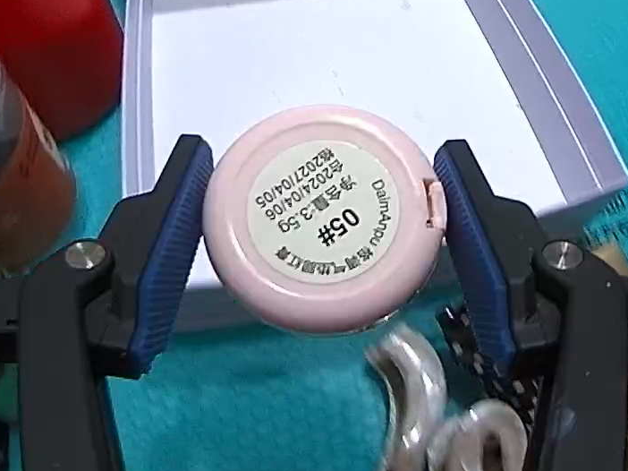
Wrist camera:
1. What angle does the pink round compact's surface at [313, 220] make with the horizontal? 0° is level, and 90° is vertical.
9 degrees
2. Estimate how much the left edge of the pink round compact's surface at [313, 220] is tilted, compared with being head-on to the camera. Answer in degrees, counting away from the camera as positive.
2
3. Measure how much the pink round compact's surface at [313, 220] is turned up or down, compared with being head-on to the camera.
15 degrees up
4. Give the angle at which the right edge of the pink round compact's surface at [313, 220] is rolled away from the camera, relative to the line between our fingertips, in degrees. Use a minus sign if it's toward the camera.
-3
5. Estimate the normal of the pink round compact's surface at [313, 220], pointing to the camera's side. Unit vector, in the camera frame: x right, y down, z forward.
(-0.04, -0.24, -0.97)
